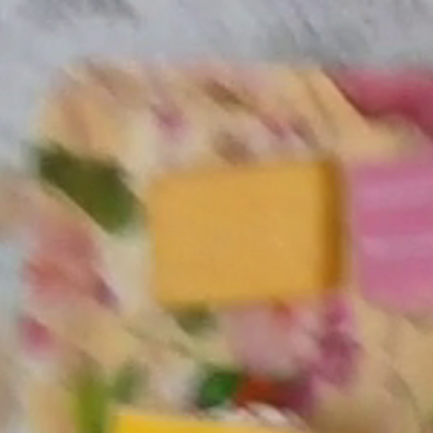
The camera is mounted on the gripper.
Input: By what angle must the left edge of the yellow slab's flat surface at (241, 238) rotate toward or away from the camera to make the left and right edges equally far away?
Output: turn it toward the camera by 39°
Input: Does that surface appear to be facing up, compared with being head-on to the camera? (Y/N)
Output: Y
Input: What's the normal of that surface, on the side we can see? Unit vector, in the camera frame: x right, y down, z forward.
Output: x=-0.63, y=-0.20, z=-0.75
